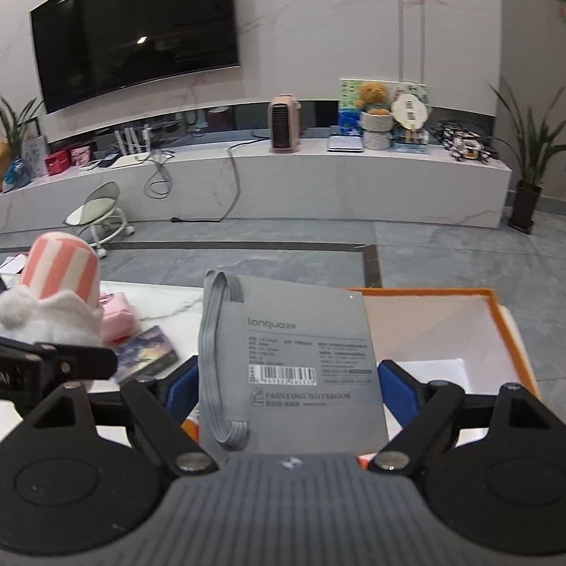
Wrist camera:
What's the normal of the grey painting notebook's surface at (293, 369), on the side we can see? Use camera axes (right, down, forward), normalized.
x=0.35, y=-0.52, z=-0.78

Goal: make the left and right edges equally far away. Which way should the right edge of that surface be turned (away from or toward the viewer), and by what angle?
turn it 23 degrees toward the viewer

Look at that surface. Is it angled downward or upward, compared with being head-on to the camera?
up

